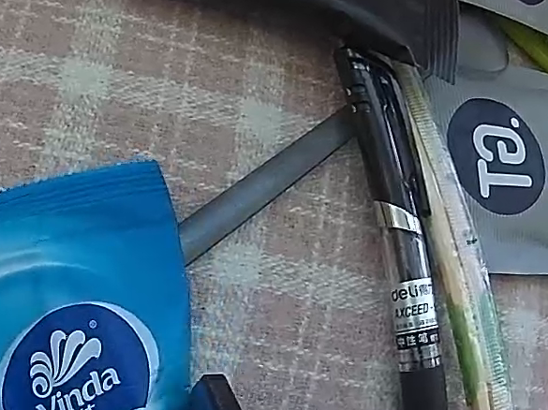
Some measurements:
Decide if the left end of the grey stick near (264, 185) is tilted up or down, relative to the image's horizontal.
down

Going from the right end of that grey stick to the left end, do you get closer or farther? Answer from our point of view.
closer

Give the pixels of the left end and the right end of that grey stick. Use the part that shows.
(175, 249) and (352, 119)

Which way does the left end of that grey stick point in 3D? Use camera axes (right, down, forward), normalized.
(-0.72, 0.53, -0.45)

